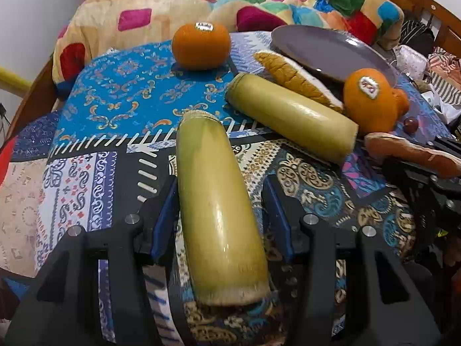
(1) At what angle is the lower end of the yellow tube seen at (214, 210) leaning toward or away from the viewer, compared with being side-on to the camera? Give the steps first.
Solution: Ends: lower (236, 306); upper (195, 110)
Axis, upper to lower (right, down, forward): x=0.22, y=0.82, z=-0.53
Result: Toward by 30 deg.
